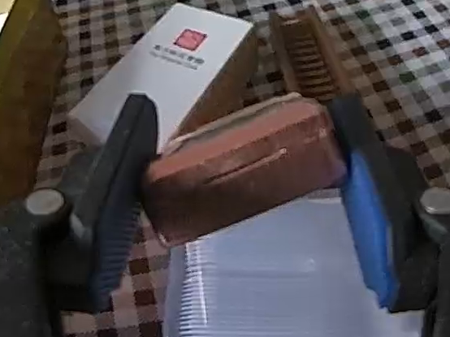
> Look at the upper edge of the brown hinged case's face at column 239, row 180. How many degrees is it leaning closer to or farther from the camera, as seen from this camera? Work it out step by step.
Normal (right, down, forward): (-0.01, 0.27, -0.96)
Result: 17° closer
